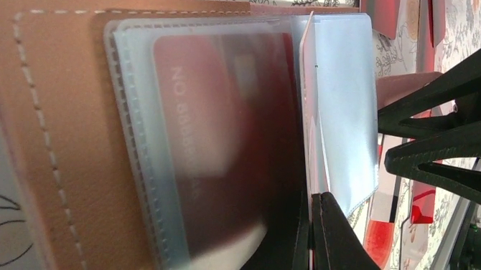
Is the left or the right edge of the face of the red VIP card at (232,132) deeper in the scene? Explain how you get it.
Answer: Normal (right, down, forward): (0.68, 0.11, -0.72)
Result: the right edge
